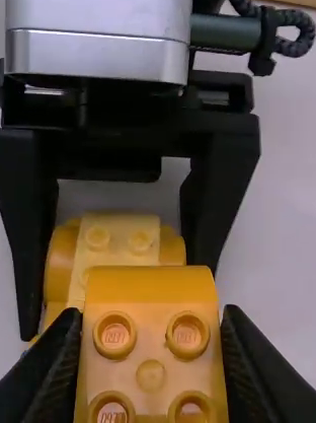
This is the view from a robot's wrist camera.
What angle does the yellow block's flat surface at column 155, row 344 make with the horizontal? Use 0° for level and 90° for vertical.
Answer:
5°
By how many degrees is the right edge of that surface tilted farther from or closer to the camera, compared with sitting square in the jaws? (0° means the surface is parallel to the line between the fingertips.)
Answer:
4° farther from the camera
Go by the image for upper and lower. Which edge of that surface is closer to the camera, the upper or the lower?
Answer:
The lower edge
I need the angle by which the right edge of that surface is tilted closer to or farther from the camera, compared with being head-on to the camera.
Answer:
4° farther from the camera
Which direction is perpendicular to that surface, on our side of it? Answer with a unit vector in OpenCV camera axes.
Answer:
(0.07, -0.53, -0.84)
